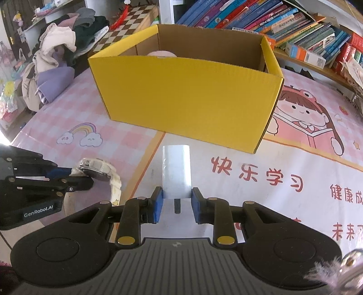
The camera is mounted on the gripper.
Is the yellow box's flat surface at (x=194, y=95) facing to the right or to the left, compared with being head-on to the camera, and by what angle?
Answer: 19 deg left
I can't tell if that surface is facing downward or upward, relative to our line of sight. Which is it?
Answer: down
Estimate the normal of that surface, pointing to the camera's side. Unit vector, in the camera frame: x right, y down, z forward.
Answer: (-0.33, 0.75, -0.58)
